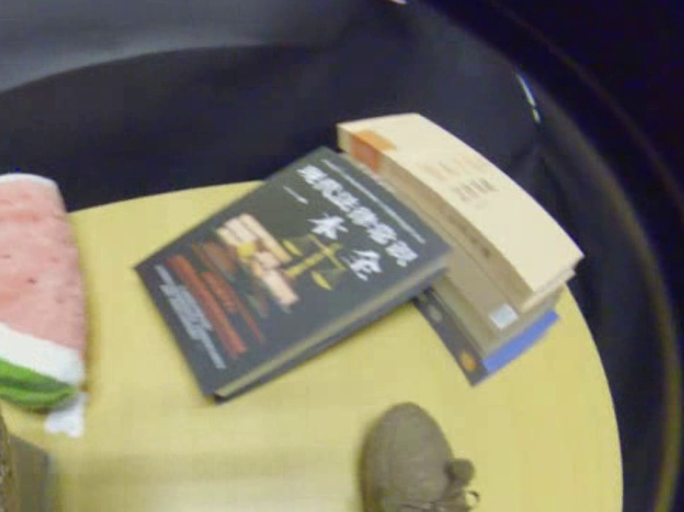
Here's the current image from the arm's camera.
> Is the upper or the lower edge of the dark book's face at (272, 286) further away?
upper
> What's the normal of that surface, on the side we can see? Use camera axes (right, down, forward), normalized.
x=-0.09, y=-0.52, z=-0.85
